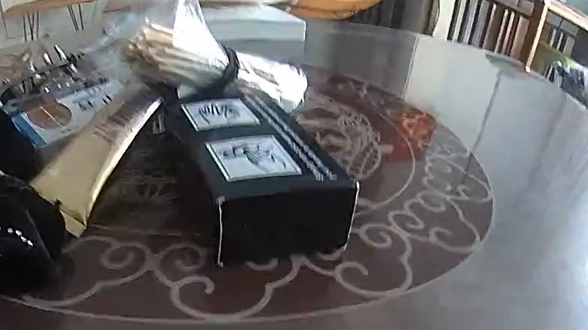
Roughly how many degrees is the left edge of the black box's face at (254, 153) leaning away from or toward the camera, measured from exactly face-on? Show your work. Normal (right, down, forward): [0.13, -0.85, -0.52]
Result: Toward by 8 degrees.
